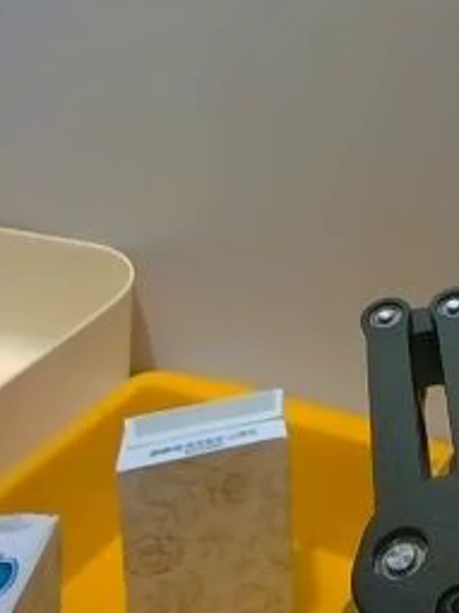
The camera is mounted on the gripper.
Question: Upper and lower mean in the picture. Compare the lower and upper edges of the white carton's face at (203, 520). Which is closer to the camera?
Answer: Upper

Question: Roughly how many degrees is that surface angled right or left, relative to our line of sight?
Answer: 5 degrees right

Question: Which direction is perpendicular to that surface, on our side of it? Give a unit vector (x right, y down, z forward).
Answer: [0.05, 0.47, -0.88]

